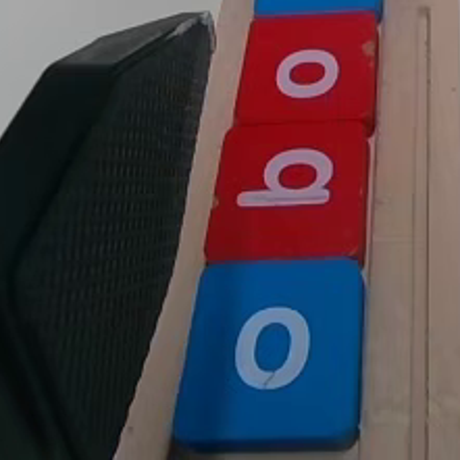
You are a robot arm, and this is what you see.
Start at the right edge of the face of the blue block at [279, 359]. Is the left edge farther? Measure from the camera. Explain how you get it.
Normal (right, down, forward): (-0.26, -0.41, -0.87)
Result: Yes.
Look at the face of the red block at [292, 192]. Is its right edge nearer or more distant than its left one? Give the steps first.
Normal (right, down, forward): (-0.27, -0.43, -0.86)
Result: Nearer.
